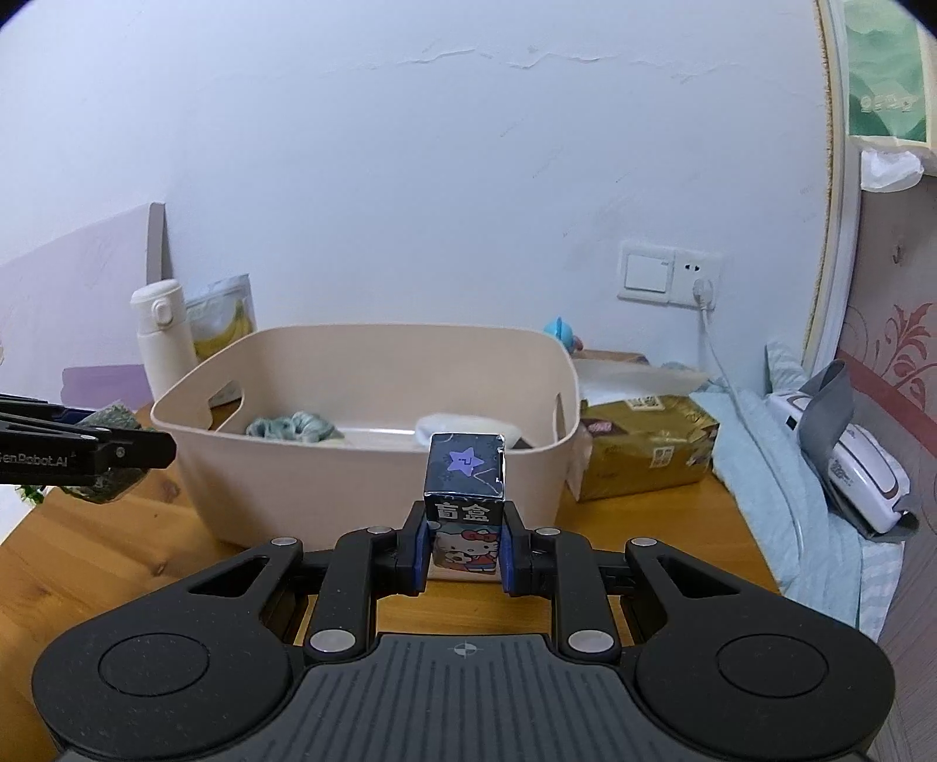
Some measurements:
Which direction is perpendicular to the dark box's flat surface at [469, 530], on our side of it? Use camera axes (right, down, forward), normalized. (-0.05, 0.56, -0.83)
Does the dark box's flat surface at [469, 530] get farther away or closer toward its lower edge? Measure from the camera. Farther away
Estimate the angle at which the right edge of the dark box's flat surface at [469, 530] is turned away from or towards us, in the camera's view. 5° towards
